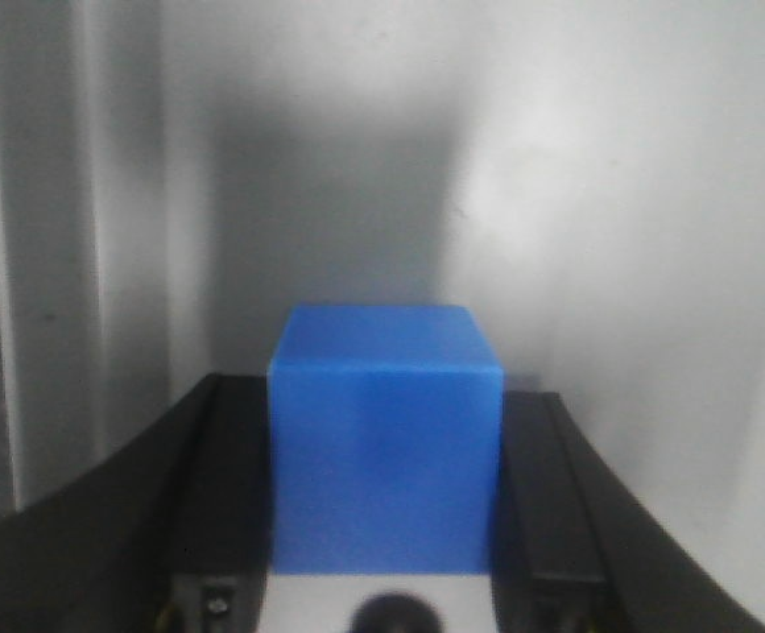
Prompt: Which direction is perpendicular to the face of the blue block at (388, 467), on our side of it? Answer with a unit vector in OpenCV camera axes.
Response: (0.06, 0.24, -0.97)

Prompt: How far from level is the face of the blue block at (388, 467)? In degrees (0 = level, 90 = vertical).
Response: 2 deg.

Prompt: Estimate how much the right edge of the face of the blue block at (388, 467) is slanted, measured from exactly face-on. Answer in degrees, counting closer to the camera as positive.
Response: -4

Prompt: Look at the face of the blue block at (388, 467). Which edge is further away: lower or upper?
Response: Lower.

